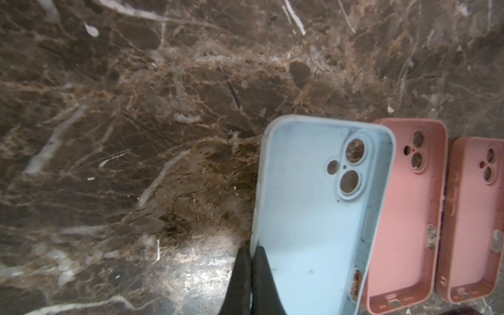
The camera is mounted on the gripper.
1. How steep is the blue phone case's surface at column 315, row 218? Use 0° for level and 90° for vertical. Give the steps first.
Normal (right, down, forward): (0.26, 0.20, -0.95)
Up: (0.26, 0.07, -0.96)
Result: 8°
